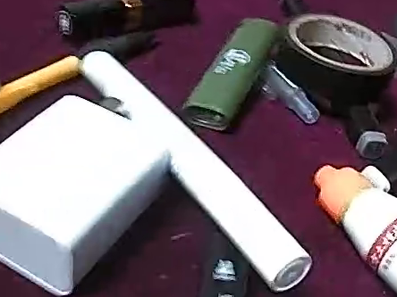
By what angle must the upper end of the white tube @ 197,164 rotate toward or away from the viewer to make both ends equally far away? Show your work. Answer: Ends: upper 91,50; lower 298,283
Axis, lower to upper (right, down, forward): (-0.53, -0.59, 0.61)
Result: Turn it 40 degrees toward the viewer
